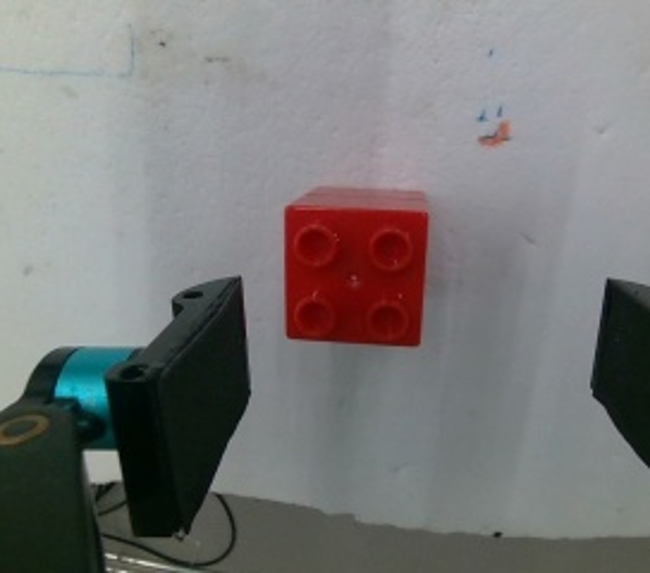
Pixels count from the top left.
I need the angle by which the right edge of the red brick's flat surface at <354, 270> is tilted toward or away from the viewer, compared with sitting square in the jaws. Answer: toward by 5 degrees
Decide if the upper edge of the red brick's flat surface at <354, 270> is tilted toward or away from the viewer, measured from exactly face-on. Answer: toward
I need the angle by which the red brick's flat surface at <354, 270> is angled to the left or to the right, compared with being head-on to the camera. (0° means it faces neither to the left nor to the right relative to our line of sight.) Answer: left by 6 degrees
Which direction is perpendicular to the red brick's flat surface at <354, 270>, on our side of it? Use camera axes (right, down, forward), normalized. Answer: (-0.16, 0.26, -0.95)
